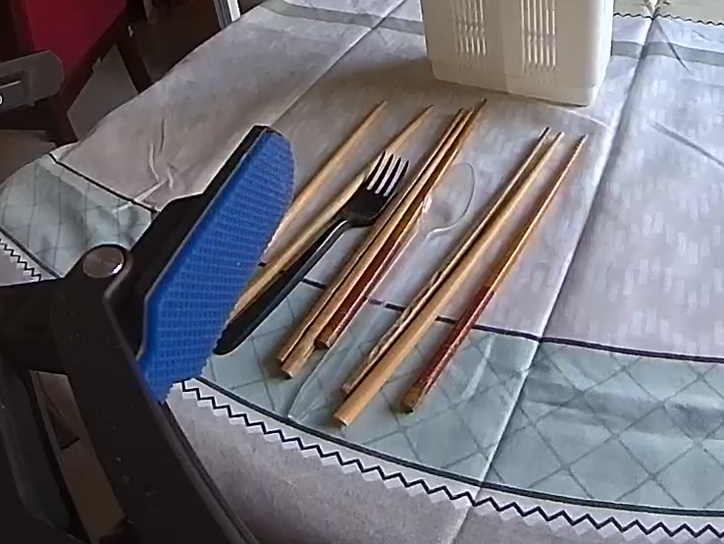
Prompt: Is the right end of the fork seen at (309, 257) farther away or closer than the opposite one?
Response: Farther away.

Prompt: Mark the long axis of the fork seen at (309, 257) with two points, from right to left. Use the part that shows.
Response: (406, 161) and (213, 351)

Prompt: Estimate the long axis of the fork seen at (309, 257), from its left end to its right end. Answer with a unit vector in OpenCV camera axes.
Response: (0.61, -0.69, 0.39)

